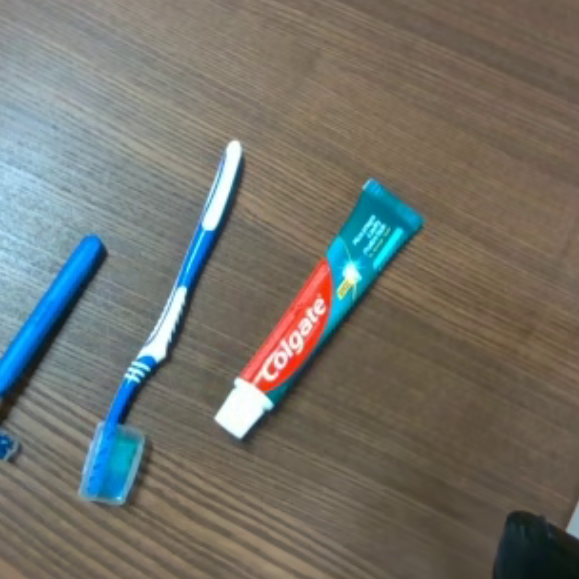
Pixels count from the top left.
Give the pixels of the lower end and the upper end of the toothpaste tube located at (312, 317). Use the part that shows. (227, 430) and (401, 198)
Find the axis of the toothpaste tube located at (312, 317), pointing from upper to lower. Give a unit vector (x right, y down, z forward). (-0.57, 0.75, -0.32)
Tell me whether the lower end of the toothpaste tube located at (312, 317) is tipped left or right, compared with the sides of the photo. Left
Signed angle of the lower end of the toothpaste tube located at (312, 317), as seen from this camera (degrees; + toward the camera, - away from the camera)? 19
